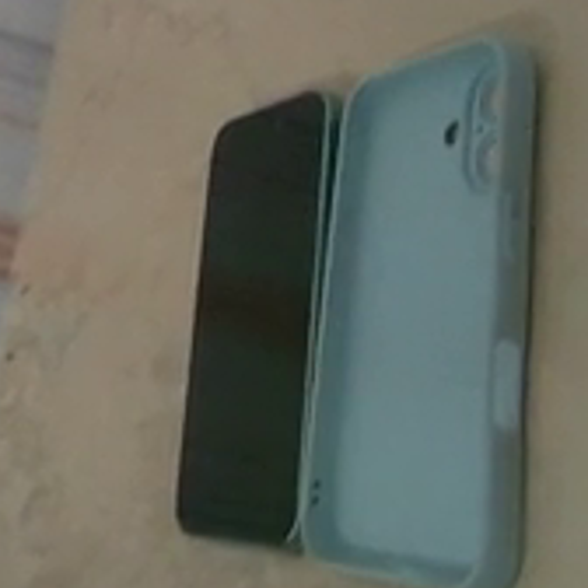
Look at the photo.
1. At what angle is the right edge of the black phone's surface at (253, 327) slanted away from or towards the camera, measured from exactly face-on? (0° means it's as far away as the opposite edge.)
Towards the camera by 57°
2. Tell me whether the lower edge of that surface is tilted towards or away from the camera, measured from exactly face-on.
Towards the camera
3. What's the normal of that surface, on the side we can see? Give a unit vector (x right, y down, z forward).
(-0.81, -0.22, -0.54)
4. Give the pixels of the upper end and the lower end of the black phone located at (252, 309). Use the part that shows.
(269, 88) and (233, 544)
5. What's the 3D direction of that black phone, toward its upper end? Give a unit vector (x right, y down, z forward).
(0.10, -0.97, 0.24)
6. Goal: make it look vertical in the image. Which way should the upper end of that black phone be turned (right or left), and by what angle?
Turn it left by 4°
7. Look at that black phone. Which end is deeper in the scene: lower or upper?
The upper end
